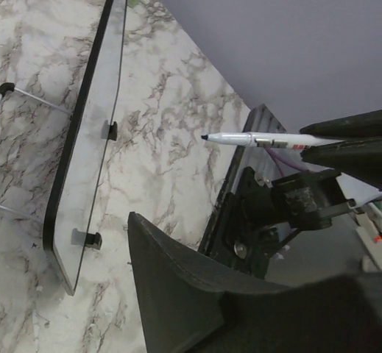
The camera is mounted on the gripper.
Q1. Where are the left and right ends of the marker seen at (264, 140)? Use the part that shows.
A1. (201, 137) and (340, 142)

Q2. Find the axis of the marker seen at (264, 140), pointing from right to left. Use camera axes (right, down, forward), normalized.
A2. x=-0.91, y=-0.03, z=-0.40

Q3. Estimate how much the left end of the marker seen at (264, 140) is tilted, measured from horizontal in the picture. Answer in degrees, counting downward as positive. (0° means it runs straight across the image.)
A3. -2

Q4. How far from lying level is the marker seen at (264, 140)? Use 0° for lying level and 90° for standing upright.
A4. 26°.

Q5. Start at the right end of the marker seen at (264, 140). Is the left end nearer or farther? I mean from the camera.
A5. Nearer.

